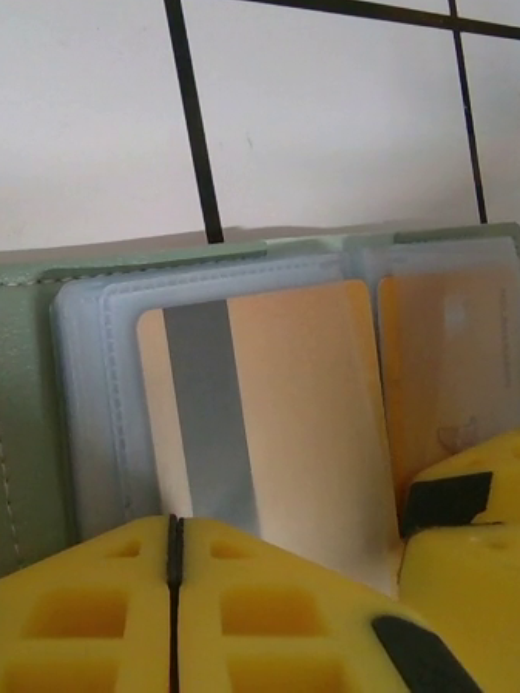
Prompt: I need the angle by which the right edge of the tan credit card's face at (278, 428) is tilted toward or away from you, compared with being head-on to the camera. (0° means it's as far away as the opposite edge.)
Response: 43 degrees away from me

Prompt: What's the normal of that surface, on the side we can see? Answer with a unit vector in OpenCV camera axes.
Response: [0.66, -0.01, -0.75]

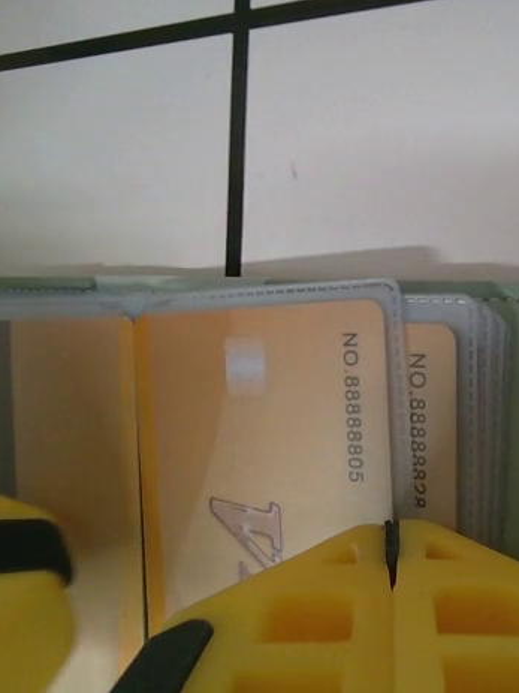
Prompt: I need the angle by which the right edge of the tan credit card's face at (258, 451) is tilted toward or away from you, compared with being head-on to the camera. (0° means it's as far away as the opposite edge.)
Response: 35 degrees toward me

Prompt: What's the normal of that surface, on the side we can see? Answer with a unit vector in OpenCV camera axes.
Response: [-0.57, 0.06, -0.82]

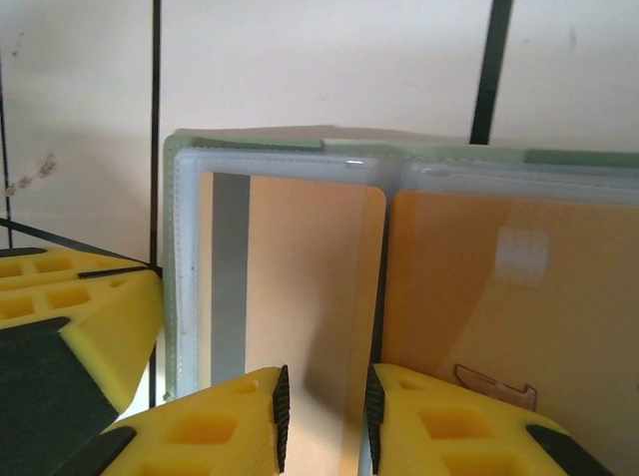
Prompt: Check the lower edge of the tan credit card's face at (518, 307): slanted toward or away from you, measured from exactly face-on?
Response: away from me

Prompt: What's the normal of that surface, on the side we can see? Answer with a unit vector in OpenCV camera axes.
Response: [-0.50, 0.13, -0.86]

